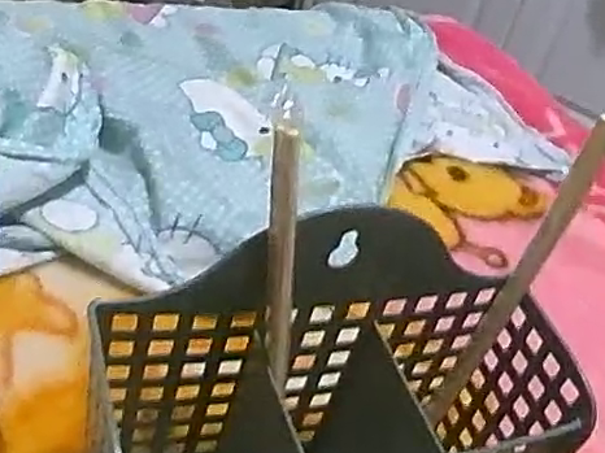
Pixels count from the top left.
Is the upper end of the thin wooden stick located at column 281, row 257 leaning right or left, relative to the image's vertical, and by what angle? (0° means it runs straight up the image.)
right by 2°

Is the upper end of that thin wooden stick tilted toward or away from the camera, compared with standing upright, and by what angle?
away from the camera by 9°

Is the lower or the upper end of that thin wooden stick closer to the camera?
the upper end

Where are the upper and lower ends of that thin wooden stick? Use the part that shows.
column 285, row 113 and column 277, row 400

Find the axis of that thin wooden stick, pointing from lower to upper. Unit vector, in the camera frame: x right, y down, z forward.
x=0.03, y=-0.85, z=-0.52

